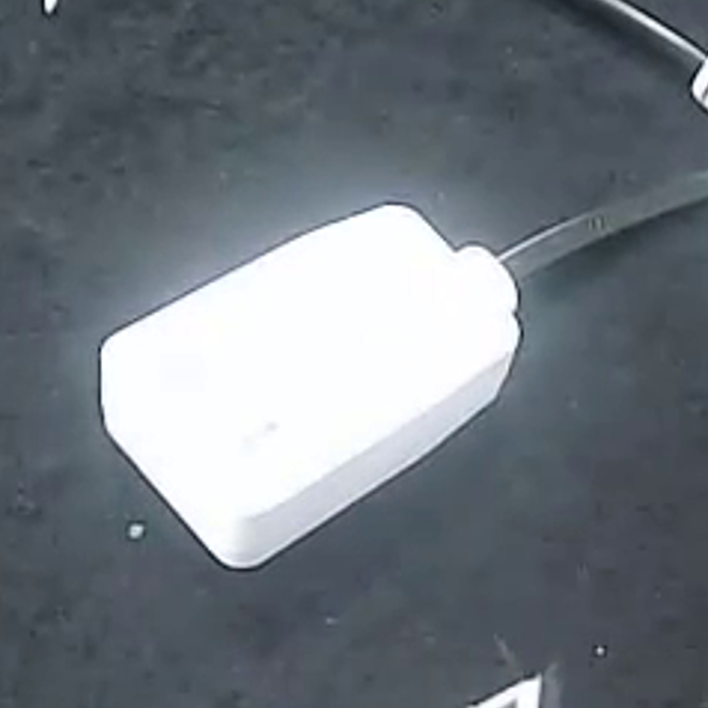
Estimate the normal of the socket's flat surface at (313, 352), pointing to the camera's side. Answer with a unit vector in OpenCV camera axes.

[0.09, -0.49, -0.87]

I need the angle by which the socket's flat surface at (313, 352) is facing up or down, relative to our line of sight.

29 degrees up

